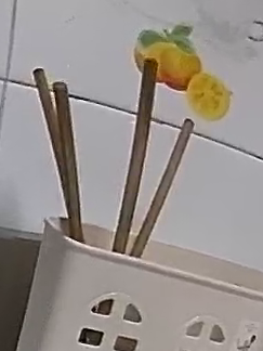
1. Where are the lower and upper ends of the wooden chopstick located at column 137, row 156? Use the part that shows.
column 118, row 252 and column 151, row 59
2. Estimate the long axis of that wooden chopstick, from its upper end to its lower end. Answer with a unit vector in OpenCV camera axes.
(-0.21, 0.90, 0.39)
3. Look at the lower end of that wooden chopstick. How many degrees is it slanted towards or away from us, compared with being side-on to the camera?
21 deg away from us
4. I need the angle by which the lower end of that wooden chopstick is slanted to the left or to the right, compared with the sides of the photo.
10 deg to the left
